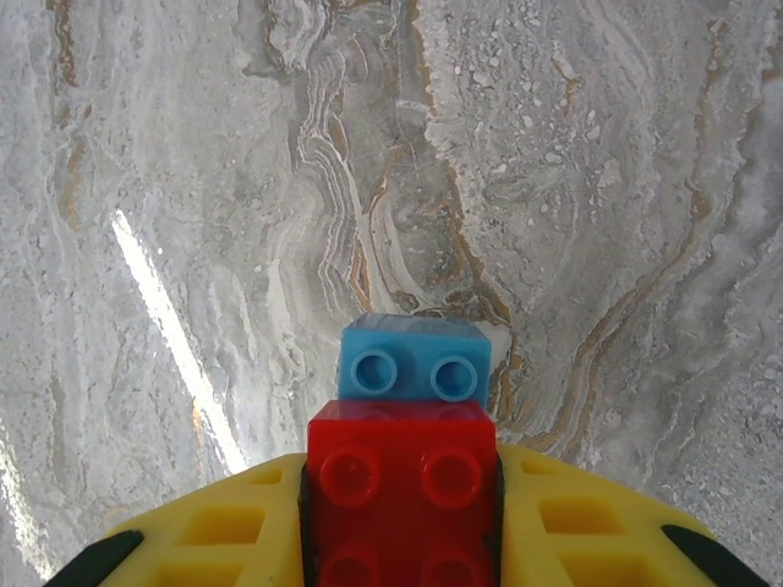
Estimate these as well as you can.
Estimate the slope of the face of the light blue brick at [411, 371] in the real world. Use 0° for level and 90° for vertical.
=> 3 degrees
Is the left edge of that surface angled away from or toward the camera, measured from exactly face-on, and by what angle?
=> 0 degrees
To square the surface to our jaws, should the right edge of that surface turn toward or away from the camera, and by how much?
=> turn it 2 degrees away from the camera
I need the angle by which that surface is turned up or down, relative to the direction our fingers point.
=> 26 degrees up
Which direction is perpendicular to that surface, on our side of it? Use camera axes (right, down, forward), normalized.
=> (-0.05, -0.01, -1.00)
